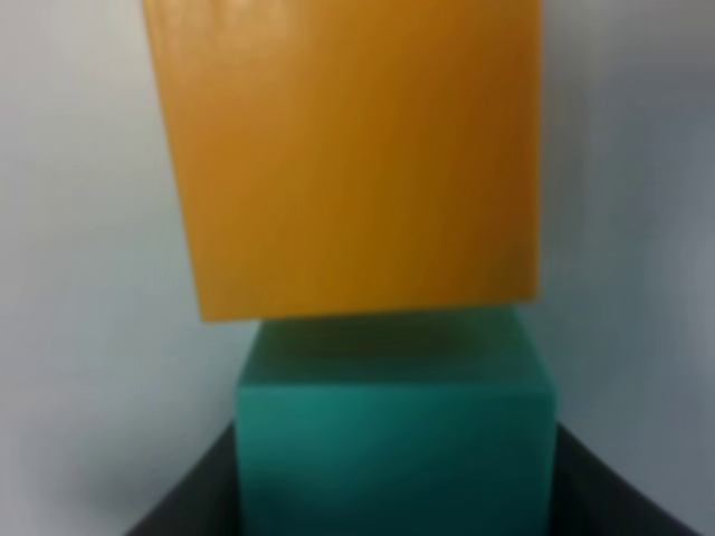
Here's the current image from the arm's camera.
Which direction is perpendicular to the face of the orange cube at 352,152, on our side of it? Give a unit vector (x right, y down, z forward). [0.03, 0.31, -0.95]
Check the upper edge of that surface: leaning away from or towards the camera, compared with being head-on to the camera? Towards.
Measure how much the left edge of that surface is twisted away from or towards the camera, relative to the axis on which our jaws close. 0°.
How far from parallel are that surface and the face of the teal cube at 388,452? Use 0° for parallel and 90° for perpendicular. 3°.
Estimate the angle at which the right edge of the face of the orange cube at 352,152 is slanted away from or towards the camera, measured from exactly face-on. Away by 1°.
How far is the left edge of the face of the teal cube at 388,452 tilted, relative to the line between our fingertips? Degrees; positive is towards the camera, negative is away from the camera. -3
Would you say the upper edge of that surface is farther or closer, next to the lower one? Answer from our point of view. Closer.
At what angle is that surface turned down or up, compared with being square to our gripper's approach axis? Up by 6°.
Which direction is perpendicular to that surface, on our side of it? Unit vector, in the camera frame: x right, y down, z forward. [-0.02, 0.28, -0.96]
